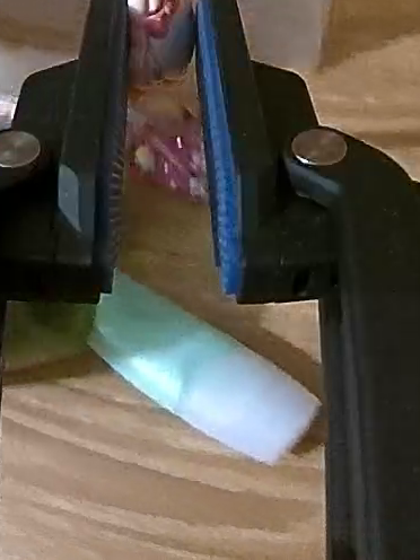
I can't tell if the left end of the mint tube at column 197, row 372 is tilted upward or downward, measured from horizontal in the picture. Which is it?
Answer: Up.
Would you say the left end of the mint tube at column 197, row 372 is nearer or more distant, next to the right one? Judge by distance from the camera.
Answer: More distant.
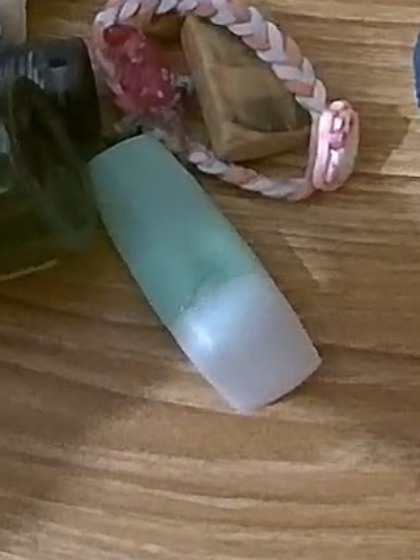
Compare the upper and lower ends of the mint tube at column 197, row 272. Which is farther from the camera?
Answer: Upper.
